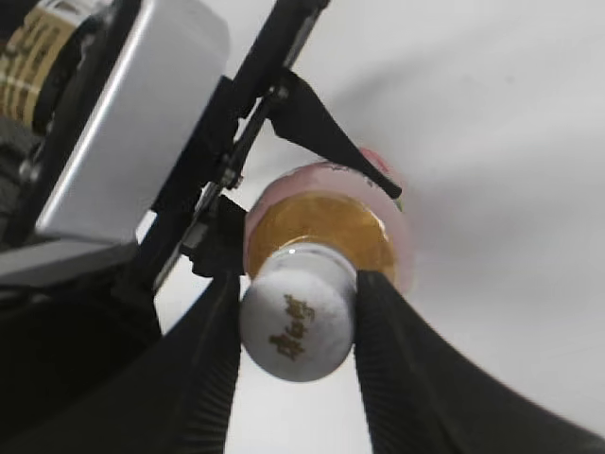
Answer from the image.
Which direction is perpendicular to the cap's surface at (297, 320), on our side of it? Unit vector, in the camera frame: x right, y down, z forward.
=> [-0.18, 0.16, -0.97]
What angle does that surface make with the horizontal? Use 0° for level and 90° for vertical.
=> 12°.
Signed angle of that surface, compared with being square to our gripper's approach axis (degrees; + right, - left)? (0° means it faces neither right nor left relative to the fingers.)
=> -12
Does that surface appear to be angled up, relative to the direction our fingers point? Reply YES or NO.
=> YES
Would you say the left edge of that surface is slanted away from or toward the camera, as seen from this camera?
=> Away from the camera.
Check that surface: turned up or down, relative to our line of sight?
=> Down.
